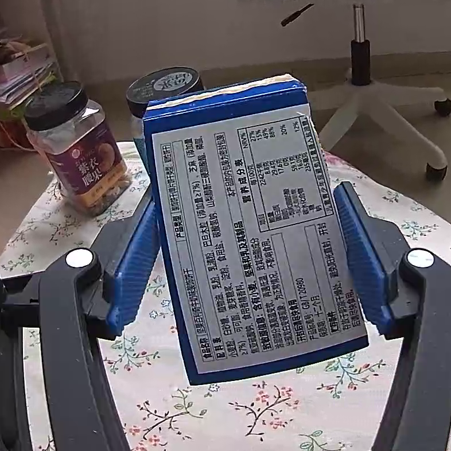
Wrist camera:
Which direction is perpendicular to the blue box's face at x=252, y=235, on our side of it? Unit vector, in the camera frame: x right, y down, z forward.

(-0.07, -0.05, -1.00)

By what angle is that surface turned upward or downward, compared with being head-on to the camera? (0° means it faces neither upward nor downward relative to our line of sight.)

1 deg up

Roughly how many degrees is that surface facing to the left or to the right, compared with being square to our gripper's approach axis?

0 deg

